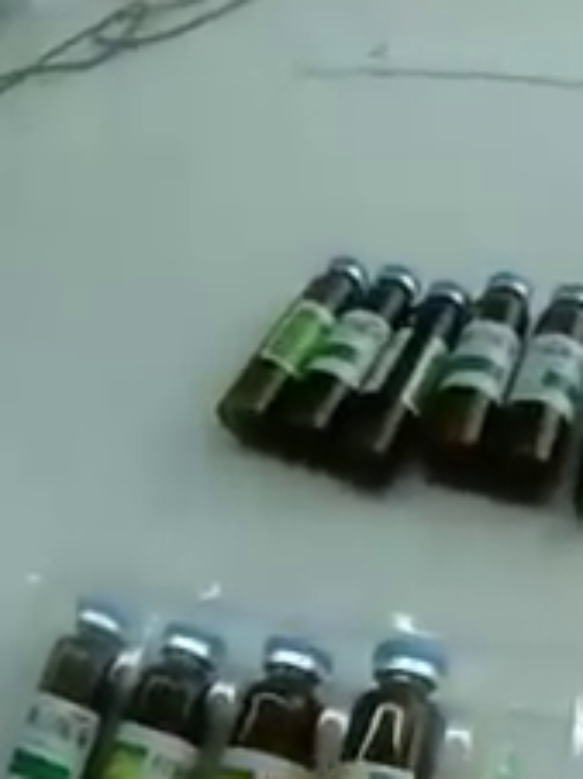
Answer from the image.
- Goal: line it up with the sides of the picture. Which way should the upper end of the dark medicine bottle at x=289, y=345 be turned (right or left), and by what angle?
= turn it 36° left
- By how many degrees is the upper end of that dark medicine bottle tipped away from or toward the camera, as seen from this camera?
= 32° away from the camera
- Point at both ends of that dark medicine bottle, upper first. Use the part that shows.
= x=353, y=259 and x=228, y=431
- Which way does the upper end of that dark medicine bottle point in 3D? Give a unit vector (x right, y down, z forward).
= [0.49, -0.72, 0.48]
